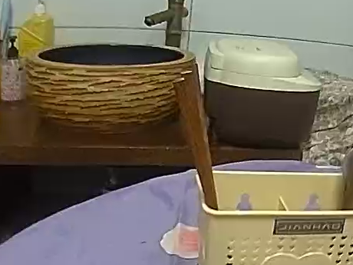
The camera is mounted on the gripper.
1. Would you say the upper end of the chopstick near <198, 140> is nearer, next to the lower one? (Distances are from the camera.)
Yes.
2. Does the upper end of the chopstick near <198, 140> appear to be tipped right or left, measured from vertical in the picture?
Left.
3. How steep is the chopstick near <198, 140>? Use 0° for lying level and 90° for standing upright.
74 degrees.
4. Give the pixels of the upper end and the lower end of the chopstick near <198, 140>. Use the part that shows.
<184, 70> and <213, 210>
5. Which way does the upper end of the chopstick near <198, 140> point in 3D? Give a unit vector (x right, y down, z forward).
[-0.21, -0.89, -0.41]
